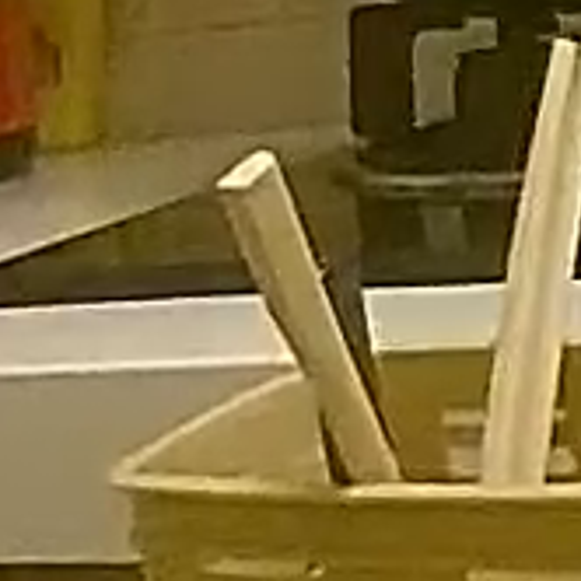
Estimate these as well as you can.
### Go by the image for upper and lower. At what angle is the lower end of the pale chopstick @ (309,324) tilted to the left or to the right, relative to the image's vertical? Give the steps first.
Ends: lower (382,488); upper (240,158)
Result: Right by 23 deg

